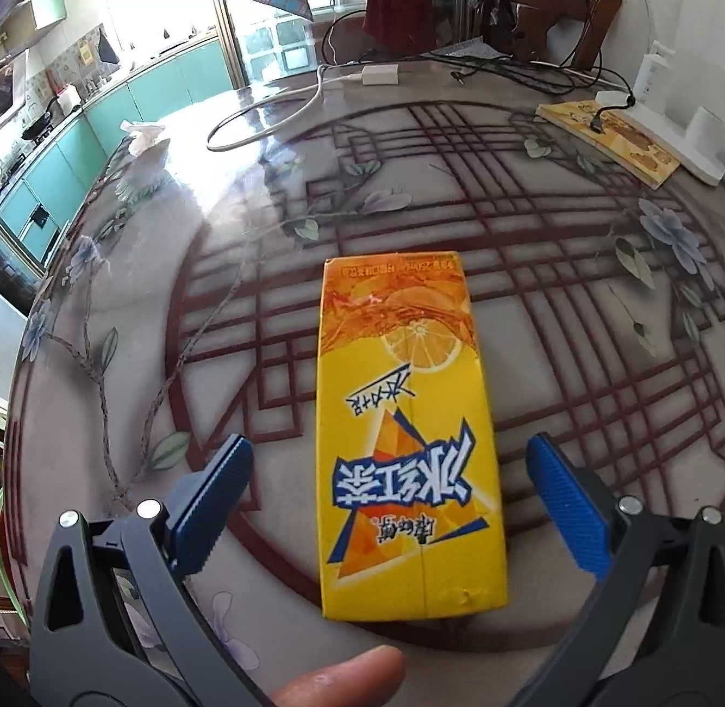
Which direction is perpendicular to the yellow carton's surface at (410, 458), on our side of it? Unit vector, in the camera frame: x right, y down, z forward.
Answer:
[-0.12, -0.44, -0.89]
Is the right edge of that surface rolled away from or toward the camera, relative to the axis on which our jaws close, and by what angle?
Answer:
3 degrees toward
